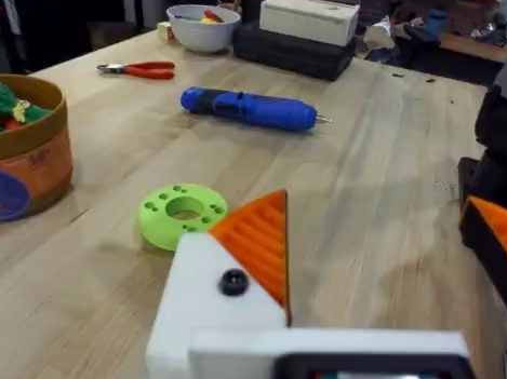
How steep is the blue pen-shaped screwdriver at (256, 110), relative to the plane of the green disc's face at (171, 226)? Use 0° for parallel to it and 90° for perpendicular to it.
2 degrees.
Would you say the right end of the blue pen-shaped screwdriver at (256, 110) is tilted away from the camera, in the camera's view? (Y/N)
N
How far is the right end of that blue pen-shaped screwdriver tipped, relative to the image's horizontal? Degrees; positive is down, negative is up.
9
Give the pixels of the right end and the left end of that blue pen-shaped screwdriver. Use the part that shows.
(329, 122) and (181, 97)
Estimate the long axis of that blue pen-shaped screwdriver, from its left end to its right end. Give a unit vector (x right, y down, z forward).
x=0.96, y=0.18, z=-0.20
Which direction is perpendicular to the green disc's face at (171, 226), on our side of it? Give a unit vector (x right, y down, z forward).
x=0.06, y=-0.80, z=-0.60
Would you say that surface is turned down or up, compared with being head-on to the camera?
Up.
